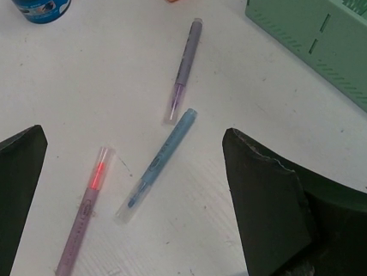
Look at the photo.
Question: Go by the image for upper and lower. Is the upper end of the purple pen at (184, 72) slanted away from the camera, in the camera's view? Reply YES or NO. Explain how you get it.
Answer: Ends: upper (199, 18); lower (168, 123)
Axis, lower to upper (right, down, forward): [0.27, -0.94, 0.23]
Result: YES

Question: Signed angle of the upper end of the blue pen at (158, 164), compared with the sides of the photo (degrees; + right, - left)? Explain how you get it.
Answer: Ends: upper (193, 110); lower (120, 220)
Result: 33

